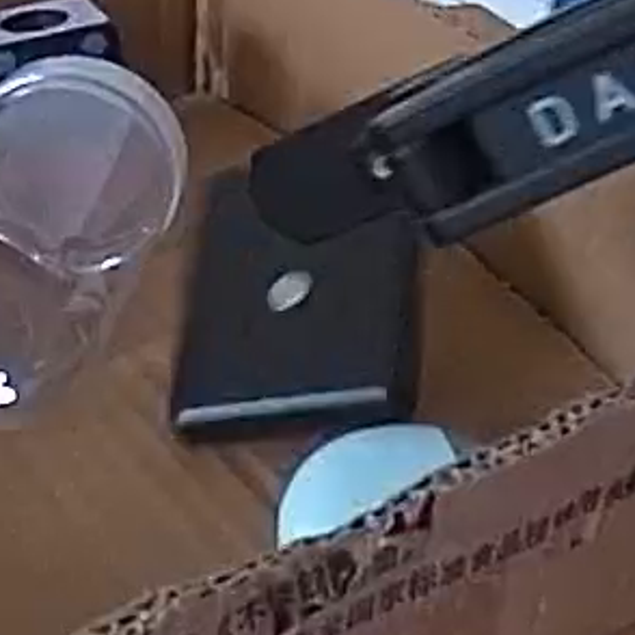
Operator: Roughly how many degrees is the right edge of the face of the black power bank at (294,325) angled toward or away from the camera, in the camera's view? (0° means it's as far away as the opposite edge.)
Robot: 7 degrees toward
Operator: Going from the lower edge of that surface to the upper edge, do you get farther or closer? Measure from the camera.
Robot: farther
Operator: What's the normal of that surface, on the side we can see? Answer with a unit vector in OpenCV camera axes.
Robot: [-0.06, -0.78, -0.62]
